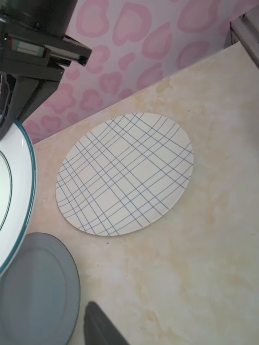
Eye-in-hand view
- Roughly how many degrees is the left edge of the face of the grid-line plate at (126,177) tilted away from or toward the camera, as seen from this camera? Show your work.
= Normal (right, down, forward): x=-0.32, y=-0.51, z=-0.80
Result: Away from the camera by 22°
